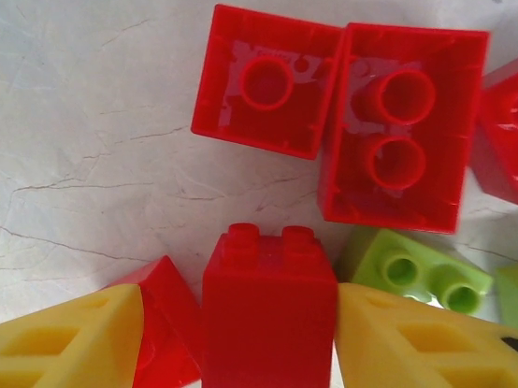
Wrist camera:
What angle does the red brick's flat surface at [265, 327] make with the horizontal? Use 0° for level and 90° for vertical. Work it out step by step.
Normal (right, down, forward): x=-0.01, y=0.21, z=-0.98
Up: x=-0.04, y=0.20, z=-0.98
Result: 2 deg
